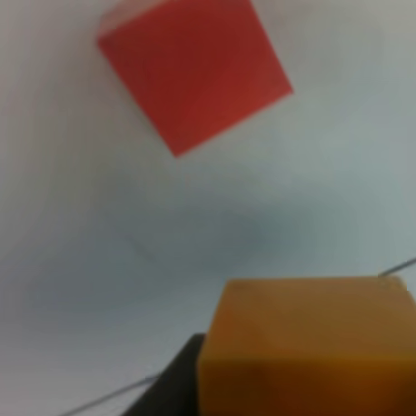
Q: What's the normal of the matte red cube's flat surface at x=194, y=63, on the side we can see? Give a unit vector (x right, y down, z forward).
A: (0.07, 0.48, -0.87)
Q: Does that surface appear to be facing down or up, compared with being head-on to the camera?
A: down
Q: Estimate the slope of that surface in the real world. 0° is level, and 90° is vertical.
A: 3 degrees
